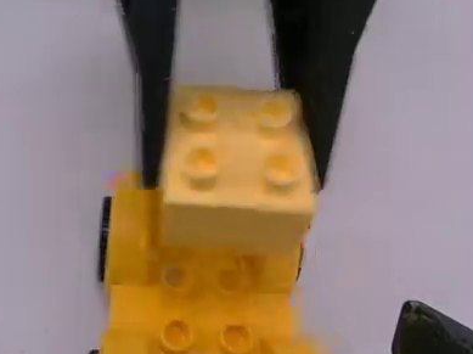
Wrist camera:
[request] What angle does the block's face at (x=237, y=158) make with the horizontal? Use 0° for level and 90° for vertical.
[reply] 6 degrees
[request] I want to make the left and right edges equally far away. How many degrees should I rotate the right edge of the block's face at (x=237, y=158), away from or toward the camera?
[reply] Turn it toward the camera by 11 degrees
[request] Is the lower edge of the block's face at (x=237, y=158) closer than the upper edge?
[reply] Yes
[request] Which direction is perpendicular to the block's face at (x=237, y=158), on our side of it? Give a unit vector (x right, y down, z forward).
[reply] x=0.15, y=-0.56, z=-0.82
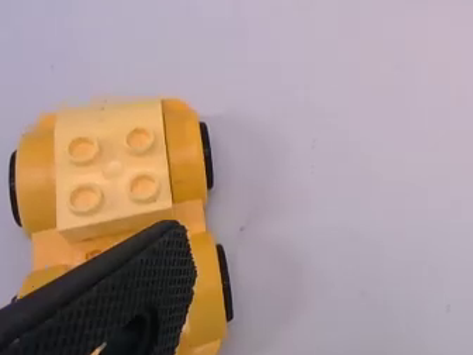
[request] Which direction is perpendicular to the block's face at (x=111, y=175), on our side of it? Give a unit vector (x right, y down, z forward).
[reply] x=0.05, y=-0.26, z=-0.96
